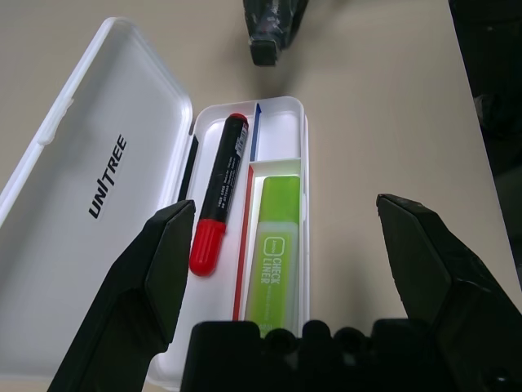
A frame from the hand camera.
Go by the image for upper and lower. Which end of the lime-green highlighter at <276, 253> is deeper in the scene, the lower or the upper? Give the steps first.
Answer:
Ends: lower <268, 337>; upper <282, 175>
Axis, upper to lower (right, down, forward): (-0.11, 0.84, -0.53)
Result: upper
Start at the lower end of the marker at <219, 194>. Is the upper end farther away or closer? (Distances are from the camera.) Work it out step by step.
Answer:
Ends: upper <240, 114>; lower <198, 275>
Axis, lower to upper (right, down, forward): (0.15, -0.86, 0.49)
Result: farther away
